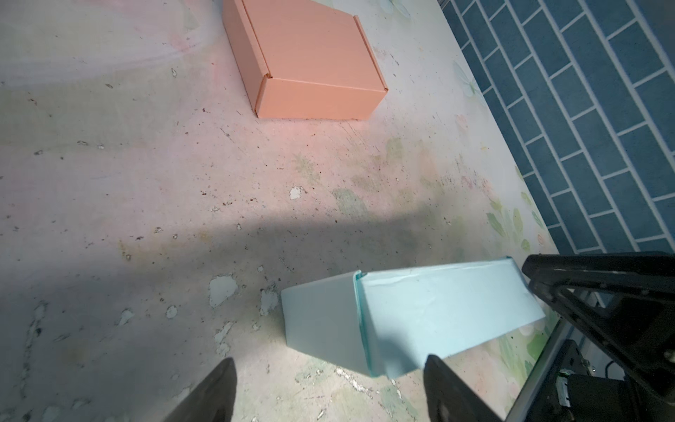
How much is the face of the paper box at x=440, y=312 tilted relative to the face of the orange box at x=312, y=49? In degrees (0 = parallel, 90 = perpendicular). 5°
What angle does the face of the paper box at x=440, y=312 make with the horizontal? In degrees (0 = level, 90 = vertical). 6°
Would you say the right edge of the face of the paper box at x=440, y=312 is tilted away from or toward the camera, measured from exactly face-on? away
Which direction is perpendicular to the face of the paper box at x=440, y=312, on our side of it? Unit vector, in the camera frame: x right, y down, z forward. x=0.48, y=-0.45, z=-0.76
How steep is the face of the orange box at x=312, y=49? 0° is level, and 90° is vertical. 0°
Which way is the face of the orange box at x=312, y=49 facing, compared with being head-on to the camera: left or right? right
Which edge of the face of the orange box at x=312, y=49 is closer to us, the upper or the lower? lower
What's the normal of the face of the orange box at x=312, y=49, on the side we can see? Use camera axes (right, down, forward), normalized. x=0.51, y=-0.36, z=-0.78
